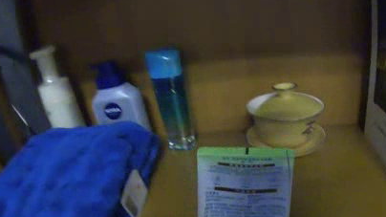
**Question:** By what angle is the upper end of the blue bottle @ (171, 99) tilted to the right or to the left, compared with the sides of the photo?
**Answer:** 14 deg to the left.

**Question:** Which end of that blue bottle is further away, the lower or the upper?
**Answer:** The lower end.

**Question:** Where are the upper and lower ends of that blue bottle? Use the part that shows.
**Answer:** (159, 49) and (185, 150)

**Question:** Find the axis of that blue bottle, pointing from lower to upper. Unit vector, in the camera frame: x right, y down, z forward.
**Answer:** x=-0.18, y=-0.91, z=-0.38

